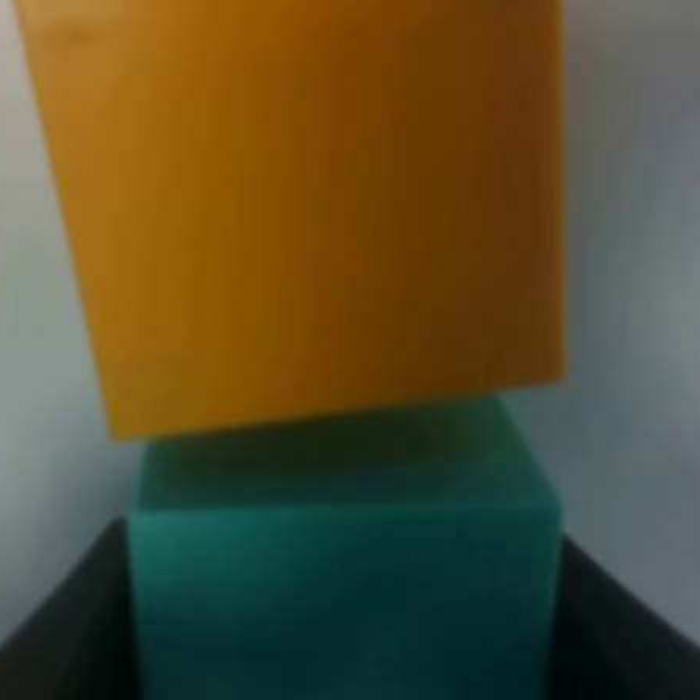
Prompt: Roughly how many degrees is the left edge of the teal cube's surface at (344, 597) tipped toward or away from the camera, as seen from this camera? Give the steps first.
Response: Normal (right, down, forward): (0.07, 0.33, -0.94)
Result: 4° toward

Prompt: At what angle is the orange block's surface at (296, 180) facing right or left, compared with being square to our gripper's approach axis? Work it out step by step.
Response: Normal (right, down, forward): (0.14, 0.37, -0.92)
Fingers: (-0.07, -0.40, 0.91)
Result: 4° right

